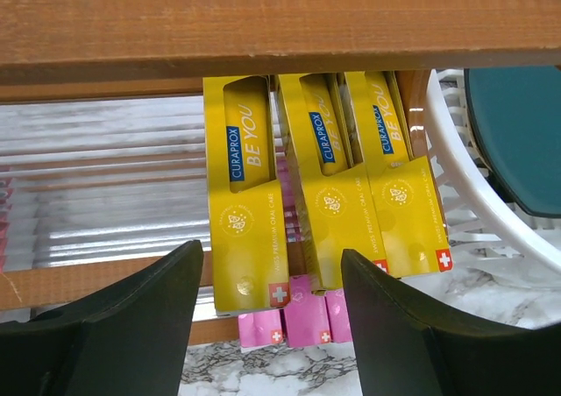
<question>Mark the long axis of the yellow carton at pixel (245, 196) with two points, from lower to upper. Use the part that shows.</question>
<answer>(254, 311) and (235, 76)</answer>
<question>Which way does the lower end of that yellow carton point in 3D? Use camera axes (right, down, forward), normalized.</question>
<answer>(0.10, 0.94, -0.33)</answer>
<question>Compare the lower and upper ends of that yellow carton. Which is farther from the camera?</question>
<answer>upper</answer>
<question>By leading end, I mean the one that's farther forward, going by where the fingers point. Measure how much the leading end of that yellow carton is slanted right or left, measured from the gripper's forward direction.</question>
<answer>6° left</answer>
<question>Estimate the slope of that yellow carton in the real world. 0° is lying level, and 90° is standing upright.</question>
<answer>3°</answer>
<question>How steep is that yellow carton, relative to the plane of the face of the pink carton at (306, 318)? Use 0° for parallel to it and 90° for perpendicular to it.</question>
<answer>1°</answer>
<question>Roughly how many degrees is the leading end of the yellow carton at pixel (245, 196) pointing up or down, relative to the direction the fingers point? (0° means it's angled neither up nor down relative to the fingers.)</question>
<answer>23° up</answer>
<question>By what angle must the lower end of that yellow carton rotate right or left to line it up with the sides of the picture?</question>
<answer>turn it 5° left</answer>
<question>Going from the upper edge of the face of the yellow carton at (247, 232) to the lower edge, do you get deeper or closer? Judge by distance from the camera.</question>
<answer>closer</answer>
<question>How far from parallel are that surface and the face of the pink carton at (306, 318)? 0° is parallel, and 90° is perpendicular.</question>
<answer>1°</answer>
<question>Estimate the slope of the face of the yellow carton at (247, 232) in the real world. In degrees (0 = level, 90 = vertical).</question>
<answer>1°</answer>
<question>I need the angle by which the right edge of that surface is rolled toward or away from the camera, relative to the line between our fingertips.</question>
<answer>6° away</answer>
